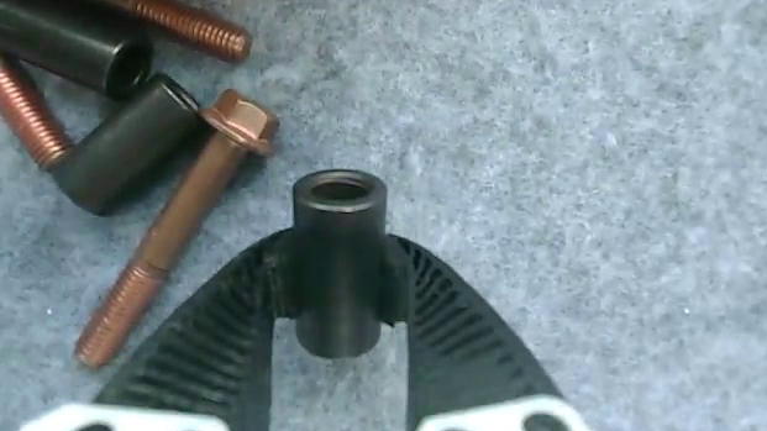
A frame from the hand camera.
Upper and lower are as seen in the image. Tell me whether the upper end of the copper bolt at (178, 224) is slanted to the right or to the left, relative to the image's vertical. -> right
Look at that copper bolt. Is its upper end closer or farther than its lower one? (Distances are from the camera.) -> closer
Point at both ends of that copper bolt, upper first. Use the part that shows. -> (259, 105) and (84, 364)
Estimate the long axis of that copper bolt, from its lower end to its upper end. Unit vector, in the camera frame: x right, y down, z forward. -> x=0.56, y=-0.82, z=-0.13
